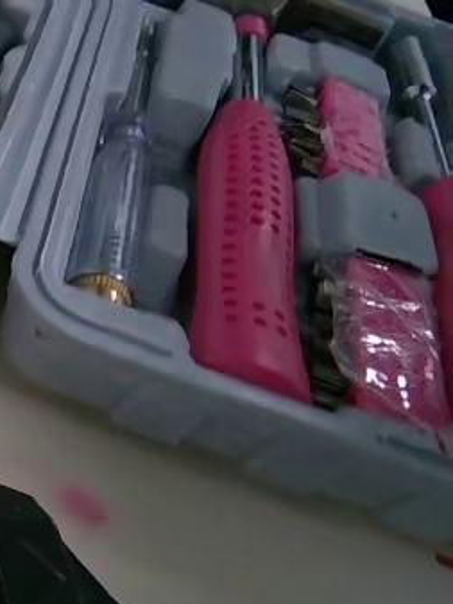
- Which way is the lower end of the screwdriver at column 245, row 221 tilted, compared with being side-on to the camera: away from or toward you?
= Toward
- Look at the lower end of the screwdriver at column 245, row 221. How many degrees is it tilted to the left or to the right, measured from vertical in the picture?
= 1° left
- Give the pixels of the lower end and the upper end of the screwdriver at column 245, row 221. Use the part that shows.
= column 242, row 404 and column 248, row 14
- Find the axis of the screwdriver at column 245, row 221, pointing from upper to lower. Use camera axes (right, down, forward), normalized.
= x=0.00, y=0.64, z=-0.77
